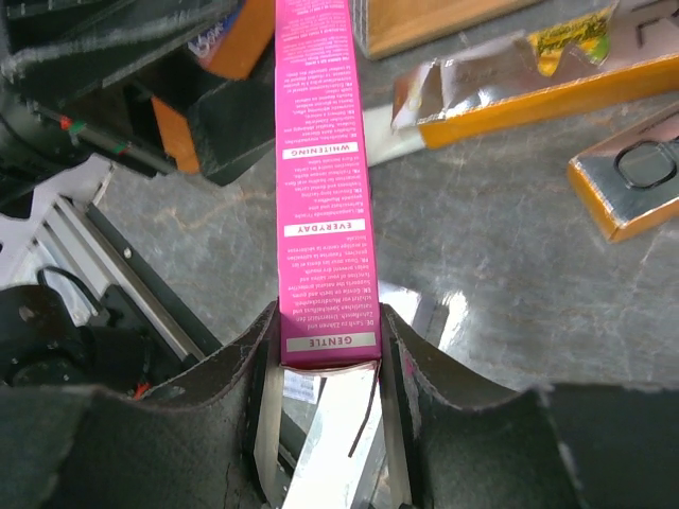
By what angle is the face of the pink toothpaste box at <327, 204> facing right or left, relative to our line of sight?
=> Left by 6°.
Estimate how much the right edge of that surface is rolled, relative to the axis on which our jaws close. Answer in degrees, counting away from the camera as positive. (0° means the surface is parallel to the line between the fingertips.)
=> -4
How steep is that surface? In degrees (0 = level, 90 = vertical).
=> 25°.
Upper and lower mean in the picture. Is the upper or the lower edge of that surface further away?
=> Upper.
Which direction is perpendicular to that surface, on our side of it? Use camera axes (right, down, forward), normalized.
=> (-0.06, -0.32, -0.95)
